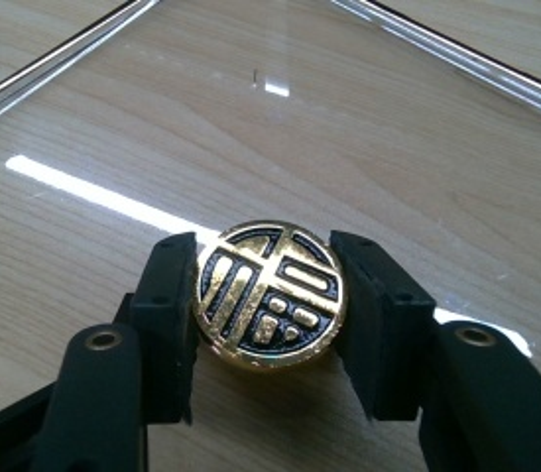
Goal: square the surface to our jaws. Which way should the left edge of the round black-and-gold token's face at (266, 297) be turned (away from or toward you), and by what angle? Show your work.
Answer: Normal (right, down, forward): [0.00, -0.49, -0.87]
Line between the fingertips: [0.99, 0.01, 0.11]
Result: turn it toward me by 6°
